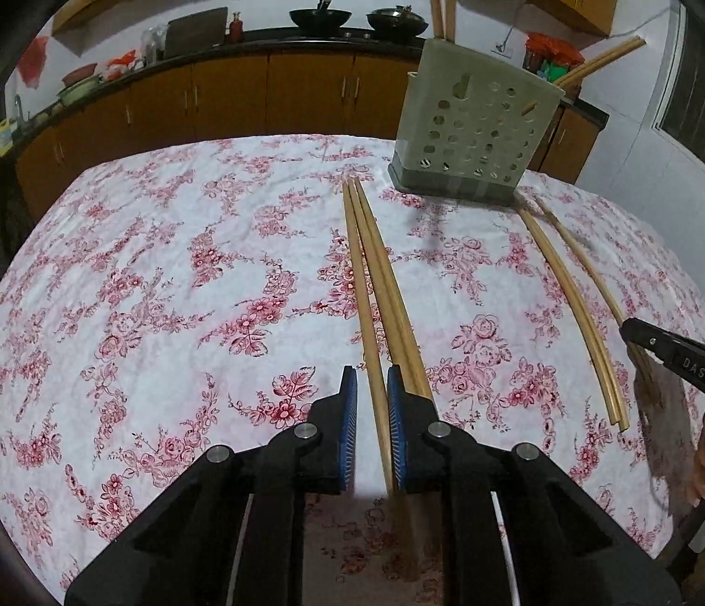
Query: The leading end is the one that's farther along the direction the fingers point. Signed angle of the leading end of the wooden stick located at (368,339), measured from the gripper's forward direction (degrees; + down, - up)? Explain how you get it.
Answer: Ends: upper (345,182); lower (394,495)
Axis, lower to upper (right, down, forward): x=-0.10, y=-0.79, z=0.61
Fingers: x=0.06, y=-0.26, z=0.96
Result: -37
